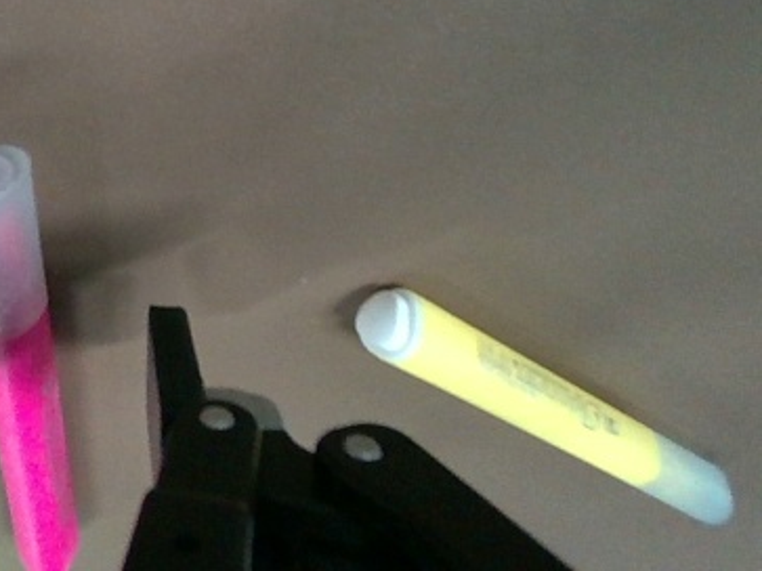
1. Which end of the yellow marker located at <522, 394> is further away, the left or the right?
Right.
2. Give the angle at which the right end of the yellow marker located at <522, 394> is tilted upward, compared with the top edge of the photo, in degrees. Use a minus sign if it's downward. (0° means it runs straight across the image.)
-29
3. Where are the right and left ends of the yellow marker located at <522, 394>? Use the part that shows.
<733, 513> and <360, 304>
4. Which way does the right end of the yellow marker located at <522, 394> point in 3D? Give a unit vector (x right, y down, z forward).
x=0.62, y=0.35, z=0.70
